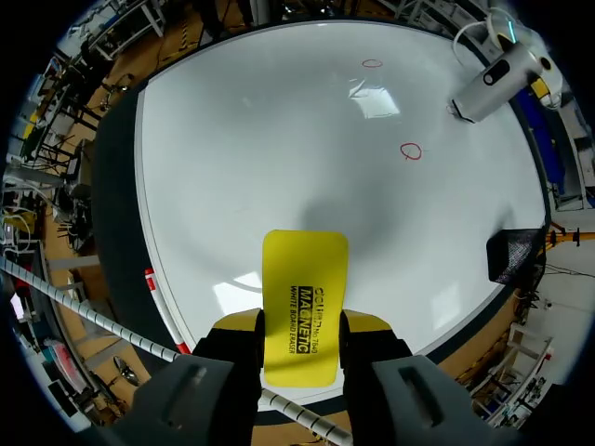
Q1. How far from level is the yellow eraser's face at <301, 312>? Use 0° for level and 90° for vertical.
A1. 2°

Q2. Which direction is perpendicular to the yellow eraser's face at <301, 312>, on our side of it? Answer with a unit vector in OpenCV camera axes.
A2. x=-0.03, y=-0.08, z=-1.00

